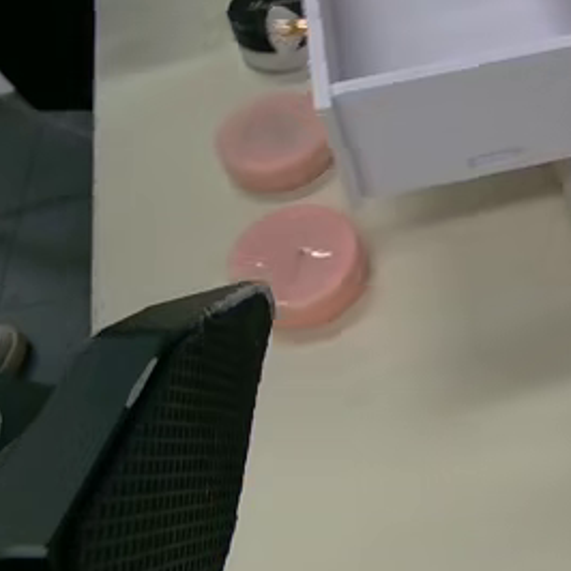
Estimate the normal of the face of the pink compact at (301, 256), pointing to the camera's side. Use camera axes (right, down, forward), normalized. [-0.31, -0.52, -0.80]
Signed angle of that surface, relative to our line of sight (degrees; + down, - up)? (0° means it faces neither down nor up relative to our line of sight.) -35
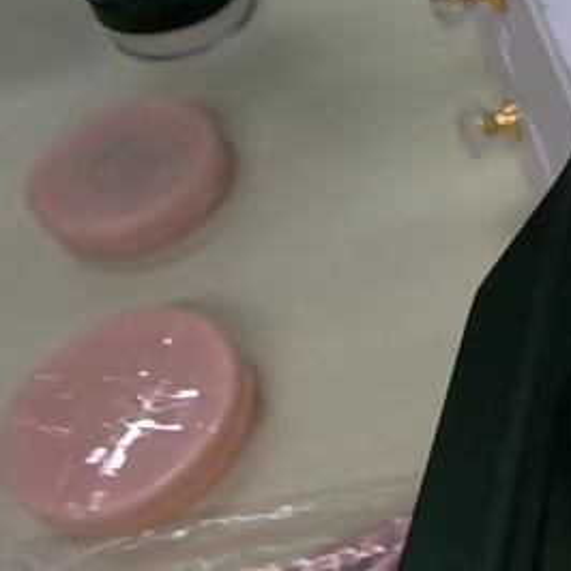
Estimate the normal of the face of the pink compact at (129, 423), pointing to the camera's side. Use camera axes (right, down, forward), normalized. [-0.30, -0.45, -0.84]
